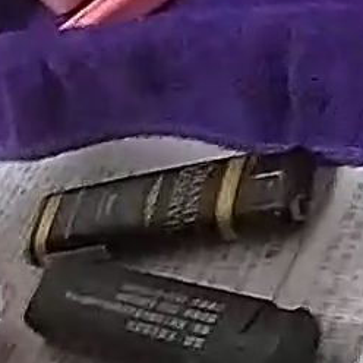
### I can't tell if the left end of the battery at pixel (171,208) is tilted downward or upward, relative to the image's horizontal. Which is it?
downward

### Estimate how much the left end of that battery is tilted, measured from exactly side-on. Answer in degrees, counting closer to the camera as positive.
-30

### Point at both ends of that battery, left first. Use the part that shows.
(23,233) and (319,186)

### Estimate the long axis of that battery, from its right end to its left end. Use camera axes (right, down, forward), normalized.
(-0.87, 0.13, 0.48)

